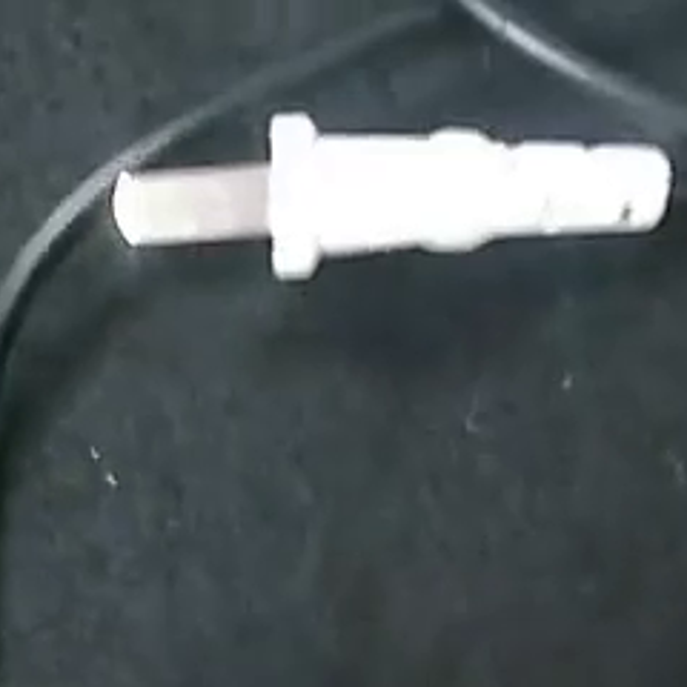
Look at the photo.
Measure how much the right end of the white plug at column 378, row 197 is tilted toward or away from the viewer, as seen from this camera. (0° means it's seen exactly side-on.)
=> 1 degree toward
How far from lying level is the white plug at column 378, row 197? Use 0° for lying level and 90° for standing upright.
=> 4 degrees
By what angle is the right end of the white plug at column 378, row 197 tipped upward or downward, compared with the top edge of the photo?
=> 2 degrees up
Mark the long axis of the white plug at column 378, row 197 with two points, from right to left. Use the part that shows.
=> column 671, row 185 and column 113, row 208
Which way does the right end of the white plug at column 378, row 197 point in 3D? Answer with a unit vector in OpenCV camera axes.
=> x=1.00, y=0.01, z=-0.03
